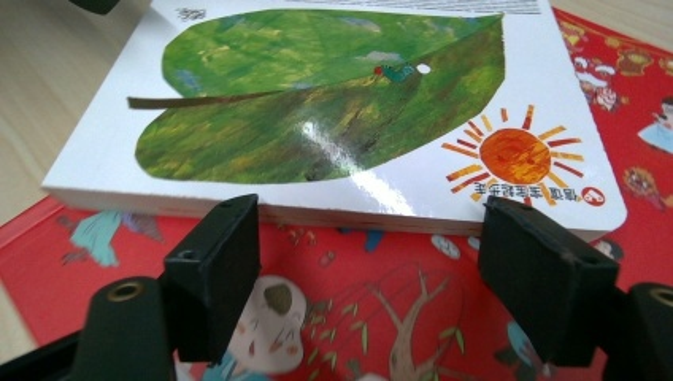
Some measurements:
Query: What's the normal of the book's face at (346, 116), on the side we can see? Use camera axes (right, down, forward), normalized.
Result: [-0.01, -0.48, -0.88]
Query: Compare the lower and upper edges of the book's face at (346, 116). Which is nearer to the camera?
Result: Lower.
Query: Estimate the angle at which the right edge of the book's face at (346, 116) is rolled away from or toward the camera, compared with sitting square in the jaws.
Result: Toward by 1 deg.
